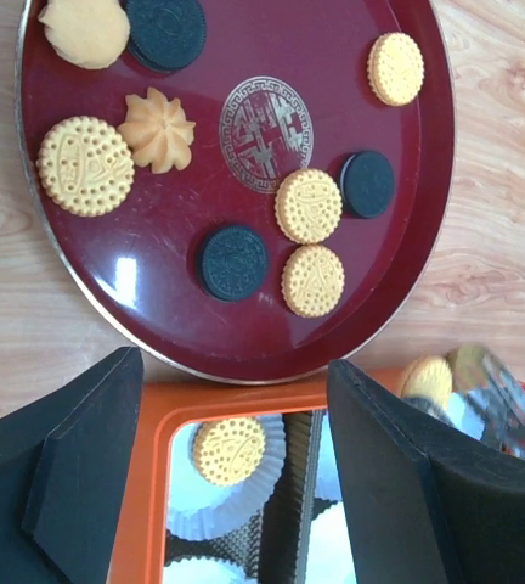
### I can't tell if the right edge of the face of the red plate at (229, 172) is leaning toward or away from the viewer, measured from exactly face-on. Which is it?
Away from the viewer.

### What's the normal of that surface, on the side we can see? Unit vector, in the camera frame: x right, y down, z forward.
(0.56, 0.11, -0.82)

